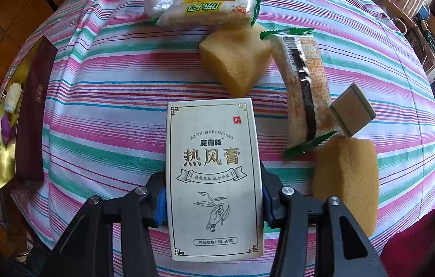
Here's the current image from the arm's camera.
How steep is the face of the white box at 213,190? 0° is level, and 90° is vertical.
2°.
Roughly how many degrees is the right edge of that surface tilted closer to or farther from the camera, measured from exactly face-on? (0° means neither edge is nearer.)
2° closer.
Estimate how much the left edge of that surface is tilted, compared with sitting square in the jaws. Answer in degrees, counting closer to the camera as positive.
-2
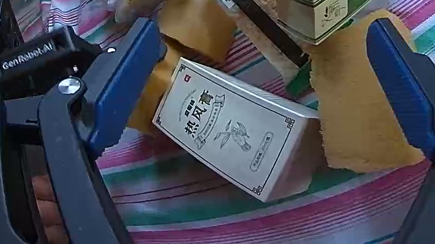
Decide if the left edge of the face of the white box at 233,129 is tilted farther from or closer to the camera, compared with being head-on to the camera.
Farther.
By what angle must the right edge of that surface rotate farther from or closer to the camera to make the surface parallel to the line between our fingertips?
Turn it 31° farther from the camera.
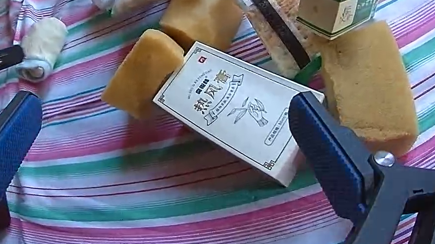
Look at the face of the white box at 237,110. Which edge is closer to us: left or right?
Right.
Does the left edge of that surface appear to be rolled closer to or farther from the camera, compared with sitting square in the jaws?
Farther.
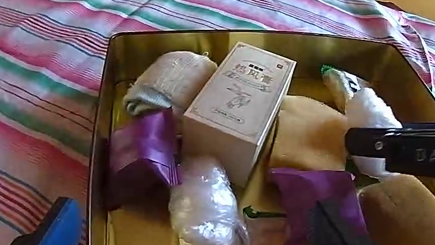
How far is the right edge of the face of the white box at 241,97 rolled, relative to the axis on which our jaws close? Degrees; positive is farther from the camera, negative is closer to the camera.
3
